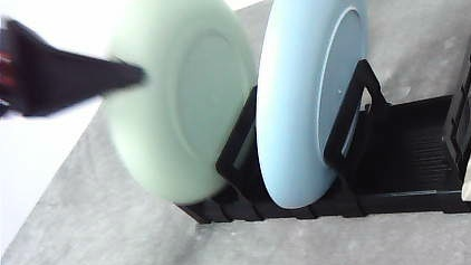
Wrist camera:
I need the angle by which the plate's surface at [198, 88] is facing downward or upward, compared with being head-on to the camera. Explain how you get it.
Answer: Normal (right, down, forward): x=0.82, y=0.06, z=-0.56
Result: down by 2°
